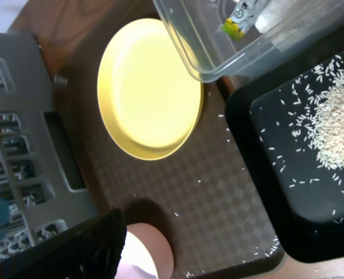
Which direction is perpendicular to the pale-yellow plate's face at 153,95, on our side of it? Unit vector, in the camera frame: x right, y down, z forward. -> [-0.64, 0.11, -0.76]
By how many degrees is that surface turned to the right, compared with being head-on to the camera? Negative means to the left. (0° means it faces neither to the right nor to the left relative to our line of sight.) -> -44
